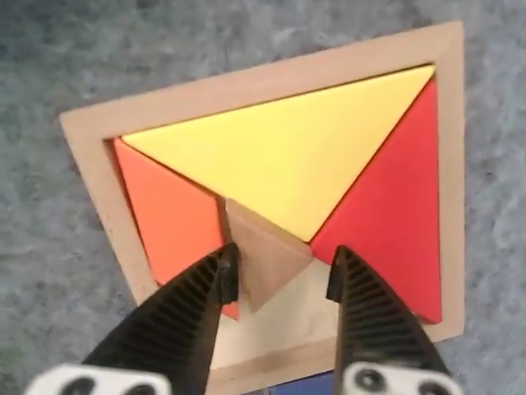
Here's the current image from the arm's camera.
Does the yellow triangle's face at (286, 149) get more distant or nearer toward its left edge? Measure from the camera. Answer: nearer
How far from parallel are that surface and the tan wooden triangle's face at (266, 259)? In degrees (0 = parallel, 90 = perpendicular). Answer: 15 degrees
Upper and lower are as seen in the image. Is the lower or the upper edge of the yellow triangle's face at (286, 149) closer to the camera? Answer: the upper edge
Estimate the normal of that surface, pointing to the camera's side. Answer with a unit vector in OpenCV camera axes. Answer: x=0.18, y=0.37, z=-0.91
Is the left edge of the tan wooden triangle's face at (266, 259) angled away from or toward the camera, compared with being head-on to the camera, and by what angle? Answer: 3 degrees away from the camera
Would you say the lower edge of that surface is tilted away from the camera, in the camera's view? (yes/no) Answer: yes
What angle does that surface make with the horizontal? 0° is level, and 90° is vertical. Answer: 16 degrees
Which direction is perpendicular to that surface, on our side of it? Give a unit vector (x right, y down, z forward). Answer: x=-0.05, y=0.49, z=-0.87
